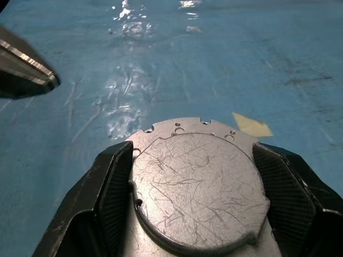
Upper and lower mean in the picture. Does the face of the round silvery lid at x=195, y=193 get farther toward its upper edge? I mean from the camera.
yes
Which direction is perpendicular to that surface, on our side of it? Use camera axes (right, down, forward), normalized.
[-0.03, -0.75, -0.66]
